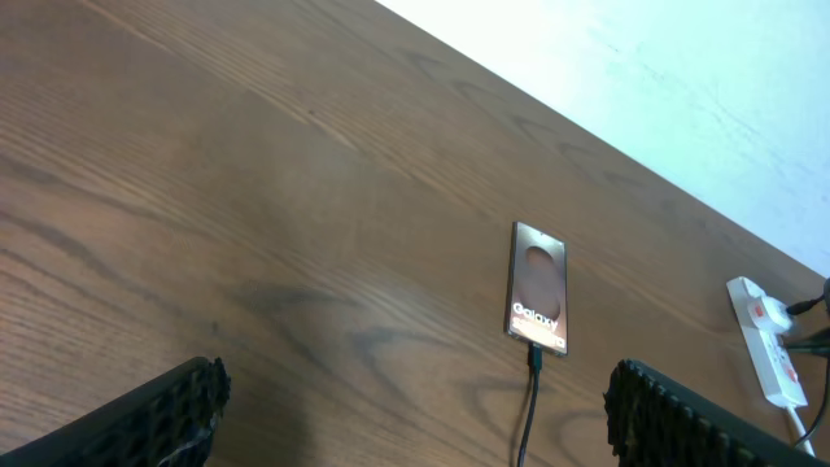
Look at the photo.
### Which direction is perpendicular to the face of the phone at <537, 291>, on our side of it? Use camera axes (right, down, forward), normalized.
(0.42, -0.53, -0.74)

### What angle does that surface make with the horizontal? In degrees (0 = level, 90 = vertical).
1 deg

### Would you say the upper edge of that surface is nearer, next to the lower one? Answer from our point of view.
no

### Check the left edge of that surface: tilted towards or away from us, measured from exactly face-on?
towards

